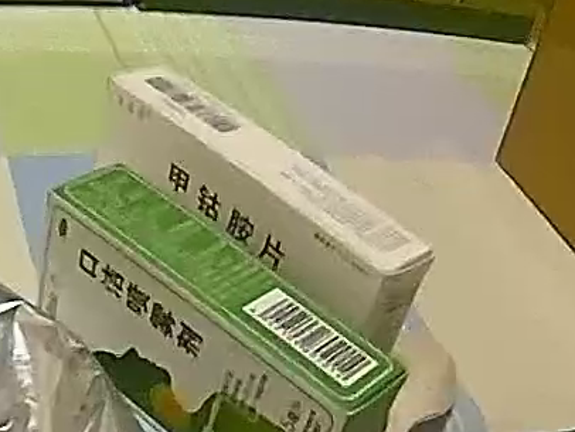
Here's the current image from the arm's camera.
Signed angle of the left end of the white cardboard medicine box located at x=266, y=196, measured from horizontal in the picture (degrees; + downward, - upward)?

-37

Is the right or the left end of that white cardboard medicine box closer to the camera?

Right

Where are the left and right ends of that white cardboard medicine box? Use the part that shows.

x=109, y=84 and x=418, y=314

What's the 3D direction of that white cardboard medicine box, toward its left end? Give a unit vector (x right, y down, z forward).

(-0.71, -0.53, 0.46)

